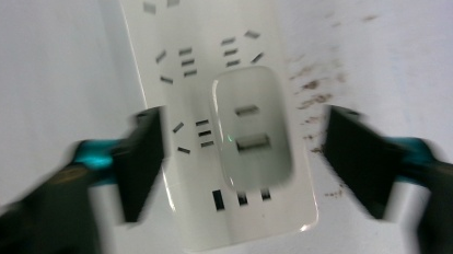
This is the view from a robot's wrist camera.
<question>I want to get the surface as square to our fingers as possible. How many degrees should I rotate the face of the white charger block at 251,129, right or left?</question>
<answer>turn it right by 2 deg</answer>
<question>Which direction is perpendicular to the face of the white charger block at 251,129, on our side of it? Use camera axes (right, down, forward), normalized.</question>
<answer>x=0.01, y=-0.01, z=-1.00</answer>
